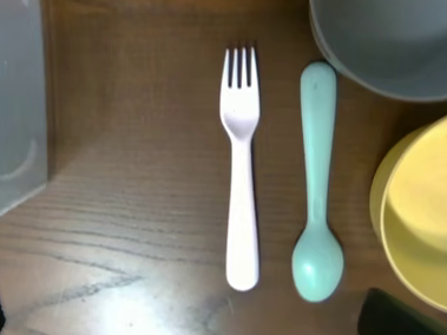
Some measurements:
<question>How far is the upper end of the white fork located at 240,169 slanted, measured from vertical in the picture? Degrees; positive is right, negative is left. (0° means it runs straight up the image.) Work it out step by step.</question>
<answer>Ends: upper 237,48; lower 243,290
Result: -2</answer>
